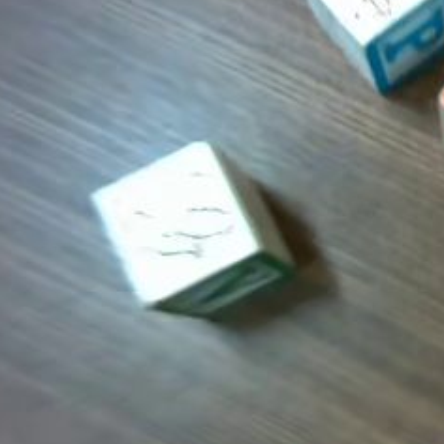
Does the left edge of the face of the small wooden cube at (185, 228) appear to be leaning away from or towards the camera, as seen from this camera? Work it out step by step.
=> Normal (right, down, forward): (-0.36, -0.24, -0.90)
Result: away
